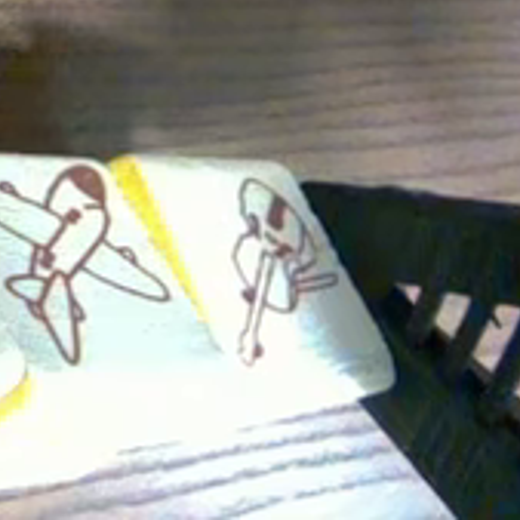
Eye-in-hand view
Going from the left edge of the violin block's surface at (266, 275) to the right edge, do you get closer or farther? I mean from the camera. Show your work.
Normal (right, down, forward): [0.72, -0.42, -0.55]
Result: farther
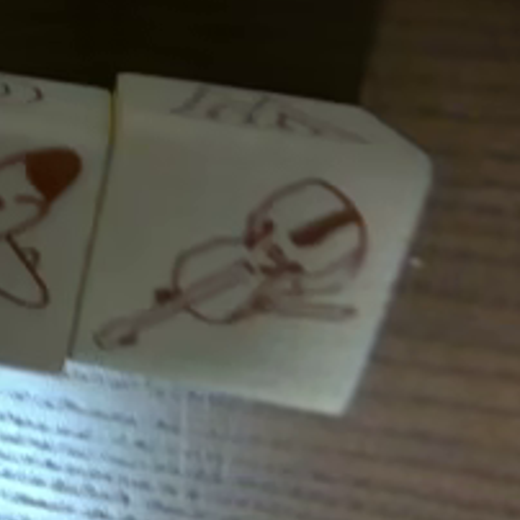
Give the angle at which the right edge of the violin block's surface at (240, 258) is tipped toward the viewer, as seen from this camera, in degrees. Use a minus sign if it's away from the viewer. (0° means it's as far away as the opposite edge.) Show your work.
Normal (right, down, forward): [0.14, 0.33, -0.93]
Result: -8
